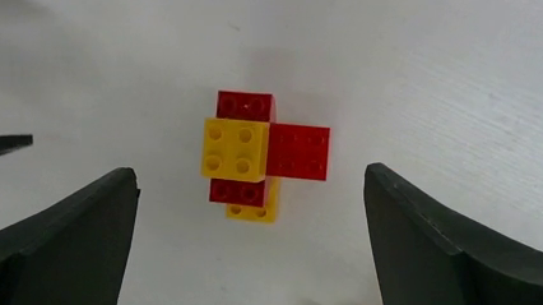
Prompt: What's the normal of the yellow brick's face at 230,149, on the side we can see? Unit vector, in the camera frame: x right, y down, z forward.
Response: (-0.22, 0.10, -0.97)

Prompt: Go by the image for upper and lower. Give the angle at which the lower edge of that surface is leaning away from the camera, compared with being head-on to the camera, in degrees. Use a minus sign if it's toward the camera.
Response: 6

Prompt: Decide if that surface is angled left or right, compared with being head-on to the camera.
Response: Left.

